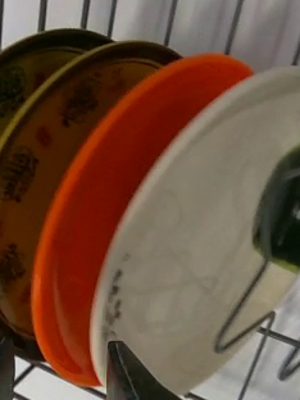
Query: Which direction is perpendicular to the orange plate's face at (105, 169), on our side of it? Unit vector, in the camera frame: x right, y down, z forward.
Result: (0.71, 0.28, -0.65)
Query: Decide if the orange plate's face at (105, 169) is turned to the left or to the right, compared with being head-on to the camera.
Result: right
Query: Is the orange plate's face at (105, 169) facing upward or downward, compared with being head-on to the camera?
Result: down
